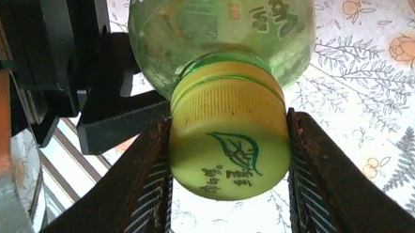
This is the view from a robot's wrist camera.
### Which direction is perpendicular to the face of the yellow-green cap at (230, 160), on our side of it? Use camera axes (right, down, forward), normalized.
x=-0.05, y=0.61, z=-0.79

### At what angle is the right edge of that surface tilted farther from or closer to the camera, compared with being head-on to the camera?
0°

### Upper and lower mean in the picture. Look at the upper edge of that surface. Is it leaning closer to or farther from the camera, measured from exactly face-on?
closer to the camera

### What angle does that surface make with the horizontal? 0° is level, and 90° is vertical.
34°

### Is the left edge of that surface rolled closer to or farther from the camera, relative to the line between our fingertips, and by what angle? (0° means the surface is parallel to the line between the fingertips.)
farther from the camera by 1°

